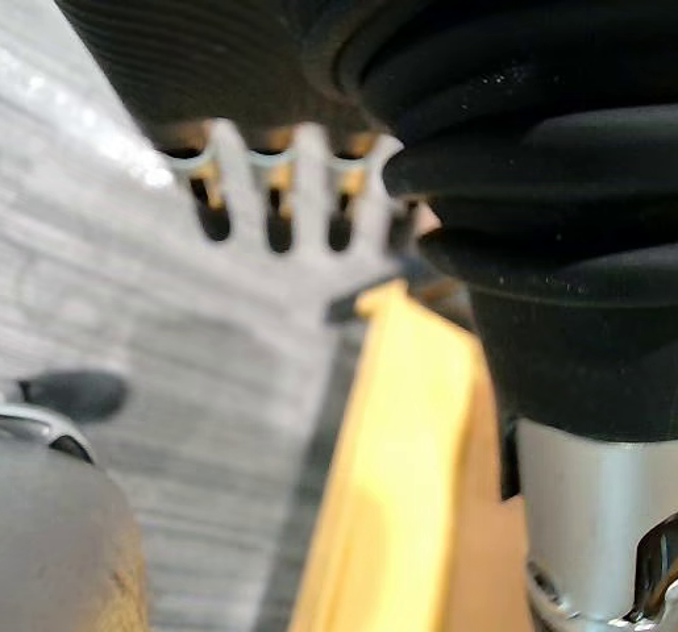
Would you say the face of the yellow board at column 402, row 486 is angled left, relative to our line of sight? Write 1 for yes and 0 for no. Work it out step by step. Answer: Normal (right, down, forward): [0.50, -0.17, -0.85]
Result: 0
